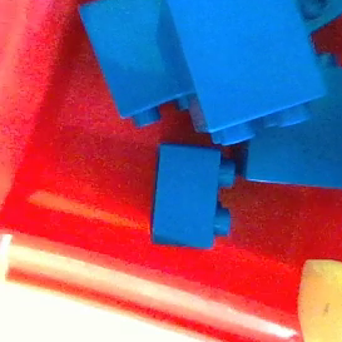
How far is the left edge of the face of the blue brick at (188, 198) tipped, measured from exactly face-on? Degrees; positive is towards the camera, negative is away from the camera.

5

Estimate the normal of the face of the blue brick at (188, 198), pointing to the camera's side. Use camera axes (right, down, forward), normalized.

[0.06, -0.04, -1.00]

